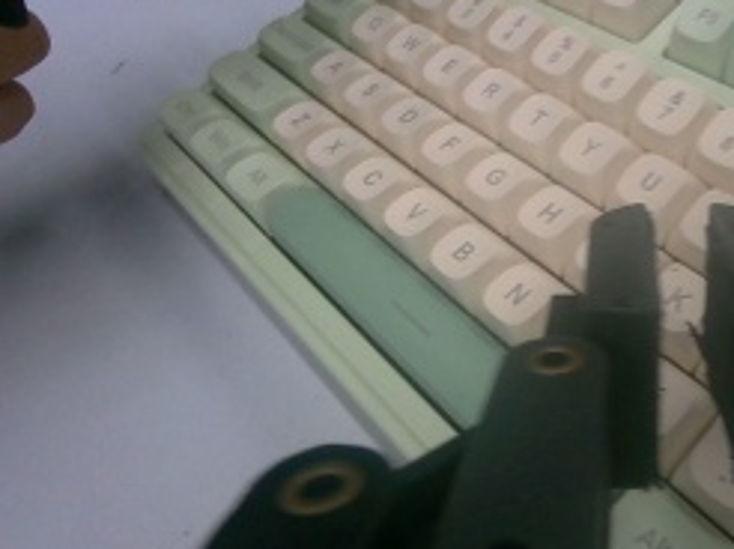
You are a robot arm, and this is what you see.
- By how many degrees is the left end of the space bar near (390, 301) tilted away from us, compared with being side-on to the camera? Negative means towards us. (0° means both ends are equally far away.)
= 45
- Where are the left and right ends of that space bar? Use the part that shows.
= (278, 192) and (493, 401)
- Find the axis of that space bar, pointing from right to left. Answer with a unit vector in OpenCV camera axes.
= (-0.49, -0.51, 0.71)
